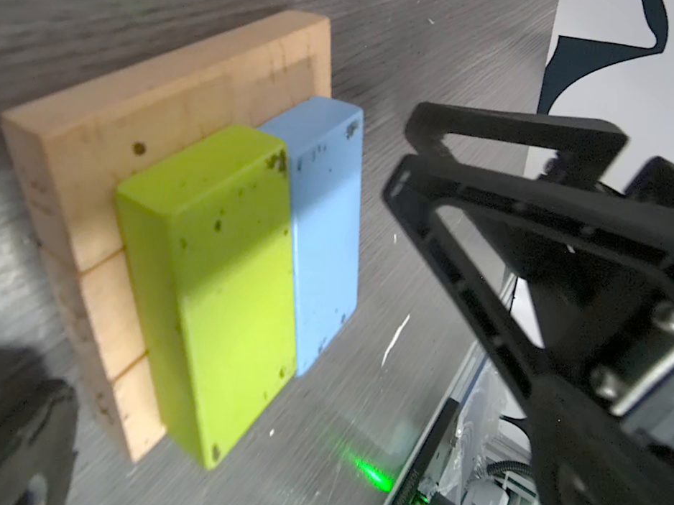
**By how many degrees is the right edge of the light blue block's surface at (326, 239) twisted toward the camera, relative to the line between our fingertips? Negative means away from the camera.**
-51

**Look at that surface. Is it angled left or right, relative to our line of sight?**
right

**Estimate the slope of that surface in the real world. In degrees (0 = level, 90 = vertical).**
1°

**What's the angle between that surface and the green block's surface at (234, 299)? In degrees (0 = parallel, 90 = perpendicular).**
3°

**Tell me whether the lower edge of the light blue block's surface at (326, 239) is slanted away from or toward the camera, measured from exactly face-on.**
away

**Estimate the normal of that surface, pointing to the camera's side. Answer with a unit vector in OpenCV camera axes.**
[0.83, 0.35, -0.44]

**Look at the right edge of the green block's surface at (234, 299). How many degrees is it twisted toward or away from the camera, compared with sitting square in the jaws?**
away by 49°

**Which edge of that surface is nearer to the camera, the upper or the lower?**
upper

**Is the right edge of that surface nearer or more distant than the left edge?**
more distant

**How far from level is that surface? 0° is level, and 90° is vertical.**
3°

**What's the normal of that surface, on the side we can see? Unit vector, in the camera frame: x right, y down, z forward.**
[0.80, 0.37, -0.47]

